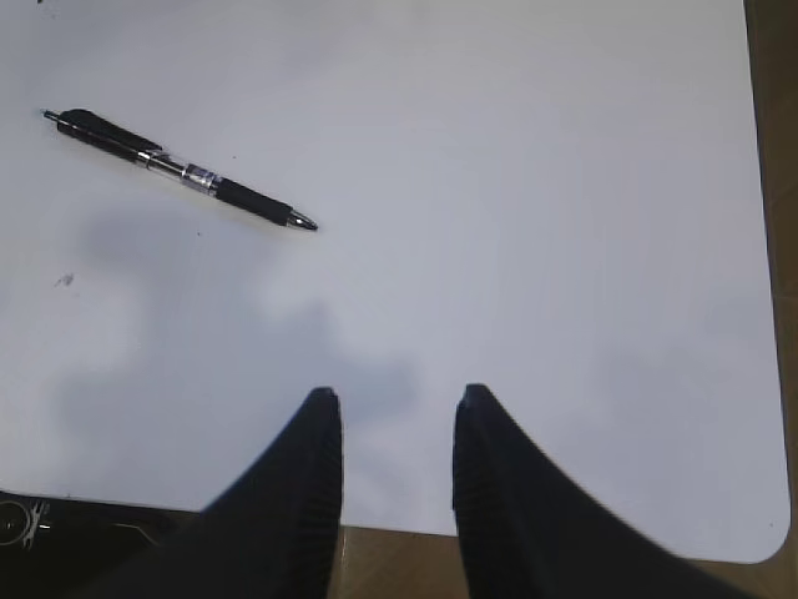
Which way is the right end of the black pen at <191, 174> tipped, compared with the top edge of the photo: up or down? down
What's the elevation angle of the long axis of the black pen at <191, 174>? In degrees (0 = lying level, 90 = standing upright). 0 degrees
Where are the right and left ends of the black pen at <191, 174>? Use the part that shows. <316, 230> and <44, 109>
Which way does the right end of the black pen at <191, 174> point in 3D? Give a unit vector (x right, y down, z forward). (0.91, 0.40, 0.08)
